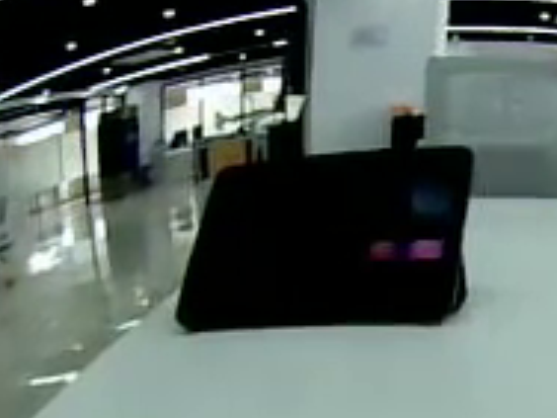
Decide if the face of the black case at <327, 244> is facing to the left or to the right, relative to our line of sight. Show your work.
Normal (right, down, forward): x=-0.41, y=-0.46, z=-0.79
Result: Left
